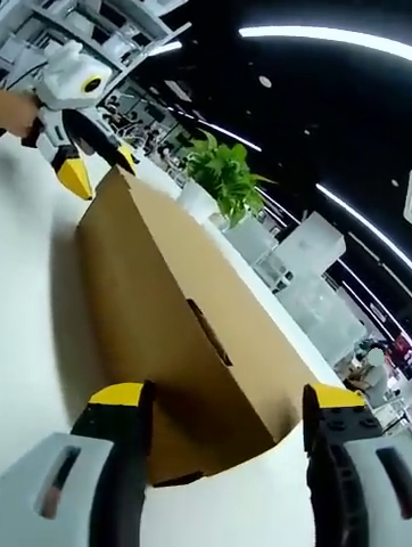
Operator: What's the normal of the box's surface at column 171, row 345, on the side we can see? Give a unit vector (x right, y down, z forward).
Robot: (-0.61, -0.27, -0.74)
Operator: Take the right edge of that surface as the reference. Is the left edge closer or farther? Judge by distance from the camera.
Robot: farther
